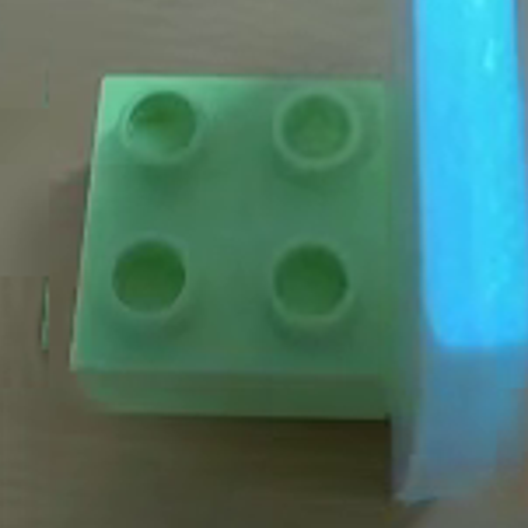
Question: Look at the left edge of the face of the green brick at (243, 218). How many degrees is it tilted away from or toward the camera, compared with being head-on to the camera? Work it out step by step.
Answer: Normal (right, down, forward): (-0.02, -0.26, -0.96)
Result: 2° away.

